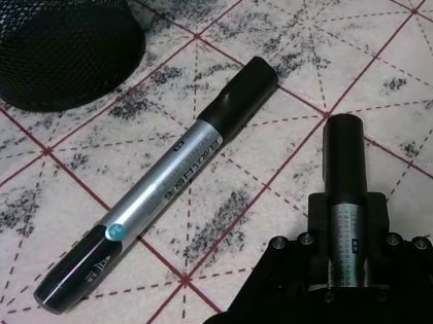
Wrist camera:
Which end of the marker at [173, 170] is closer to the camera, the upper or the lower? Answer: Lower
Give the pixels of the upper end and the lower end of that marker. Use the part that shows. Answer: [270, 67] and [43, 307]
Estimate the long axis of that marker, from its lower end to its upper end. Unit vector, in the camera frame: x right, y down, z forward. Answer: x=0.64, y=-0.74, z=0.22
